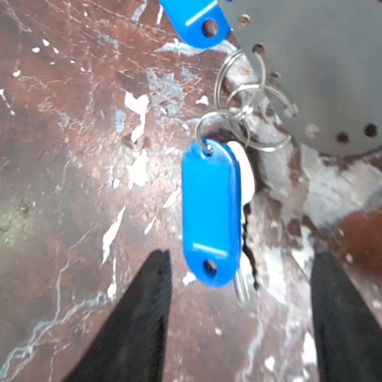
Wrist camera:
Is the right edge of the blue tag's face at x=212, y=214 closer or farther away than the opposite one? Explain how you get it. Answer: Normal (right, down, forward): (-0.47, 0.33, -0.82)
Result: Closer.
